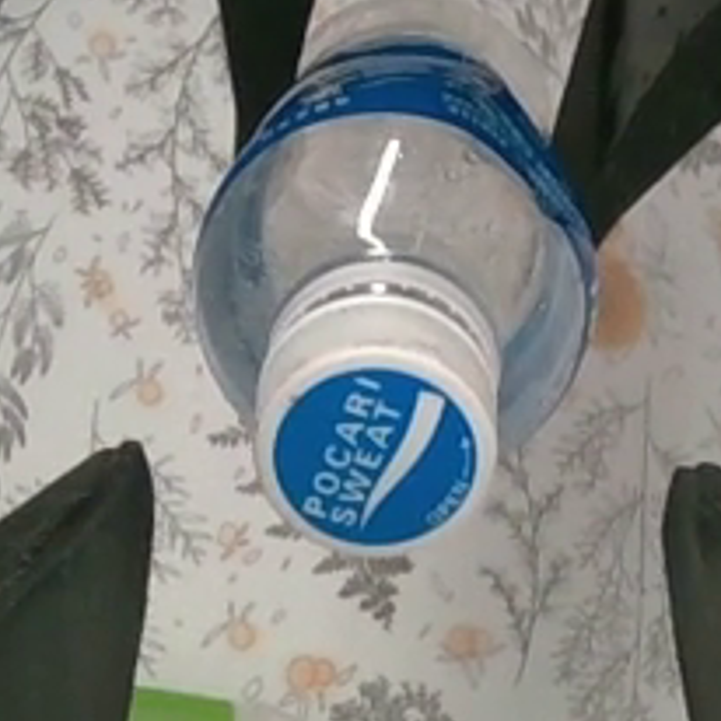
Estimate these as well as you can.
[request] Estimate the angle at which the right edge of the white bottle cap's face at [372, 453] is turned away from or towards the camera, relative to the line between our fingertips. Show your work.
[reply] Normal (right, down, forward): (-0.04, 0.41, -0.91)
Line between the fingertips: (1.00, 0.01, -0.05)
Result: away by 1 degree
